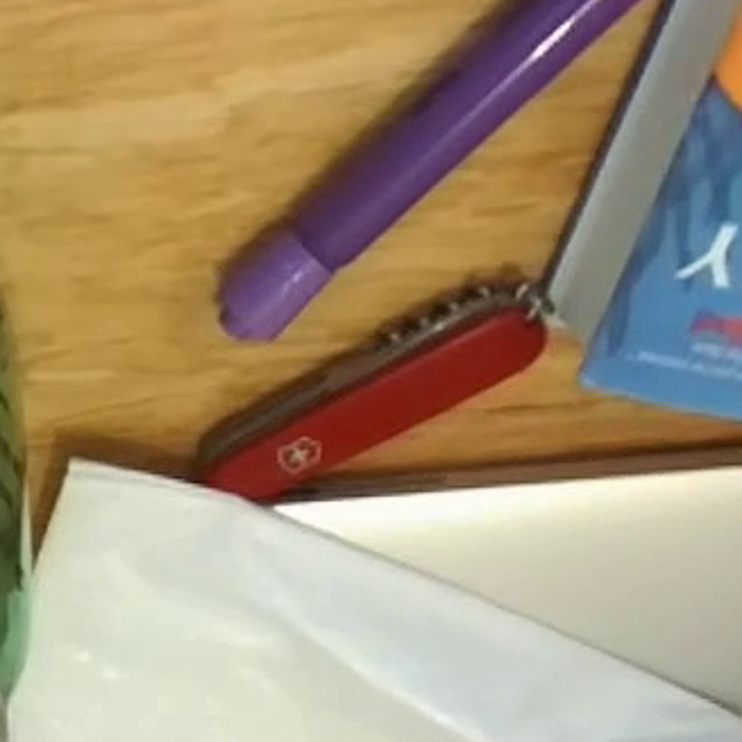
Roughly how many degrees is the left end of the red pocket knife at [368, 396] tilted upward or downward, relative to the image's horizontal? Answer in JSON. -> {"direction": "down", "degrees": 29}
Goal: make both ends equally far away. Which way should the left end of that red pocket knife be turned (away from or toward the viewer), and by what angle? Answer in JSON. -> {"turn": "toward", "degrees": 3}
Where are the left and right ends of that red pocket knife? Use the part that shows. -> [202, 488] and [542, 299]
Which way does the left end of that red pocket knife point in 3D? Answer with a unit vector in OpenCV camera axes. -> [-0.87, 0.49, 0.04]
